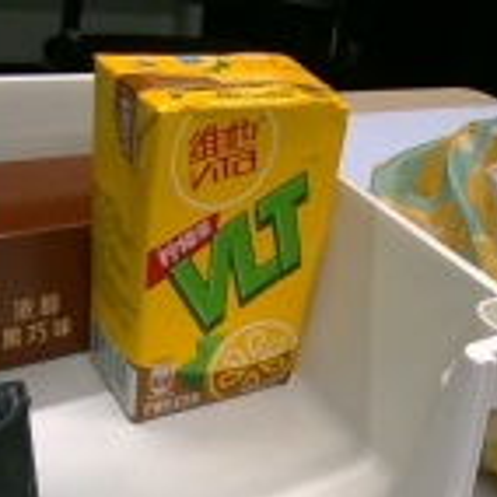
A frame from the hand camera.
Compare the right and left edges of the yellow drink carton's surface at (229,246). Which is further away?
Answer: right
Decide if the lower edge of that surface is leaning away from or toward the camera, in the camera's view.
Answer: away
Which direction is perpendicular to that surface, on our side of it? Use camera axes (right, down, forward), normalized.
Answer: [0.49, 0.45, -0.75]
